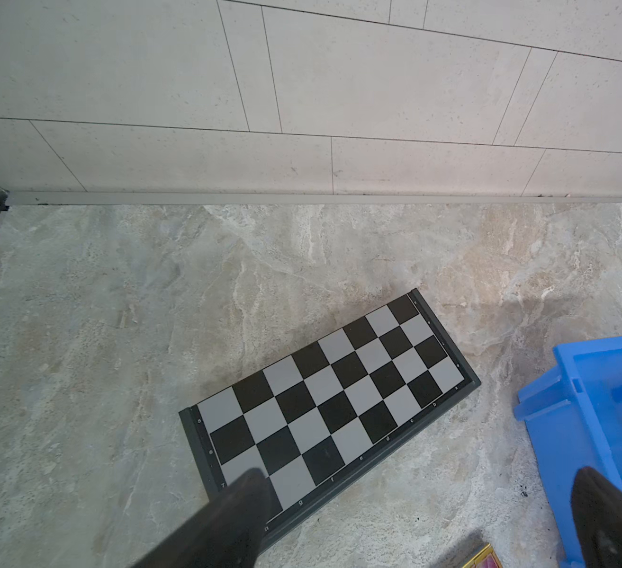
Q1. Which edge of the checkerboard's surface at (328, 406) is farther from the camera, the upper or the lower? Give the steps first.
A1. Normal (right, down, forward): x=-0.09, y=-0.52, z=-0.85
Result: upper

